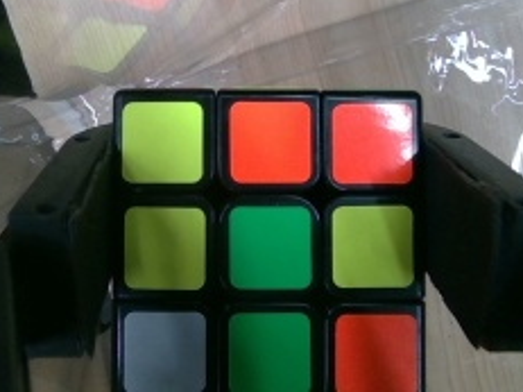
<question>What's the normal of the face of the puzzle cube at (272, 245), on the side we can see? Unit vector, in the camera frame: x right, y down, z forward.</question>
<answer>(0.09, 0.02, -1.00)</answer>
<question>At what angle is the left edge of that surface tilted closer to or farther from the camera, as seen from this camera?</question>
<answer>6 degrees closer to the camera</answer>
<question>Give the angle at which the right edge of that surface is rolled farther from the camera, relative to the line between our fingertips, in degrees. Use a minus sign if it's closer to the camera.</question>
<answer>0</answer>
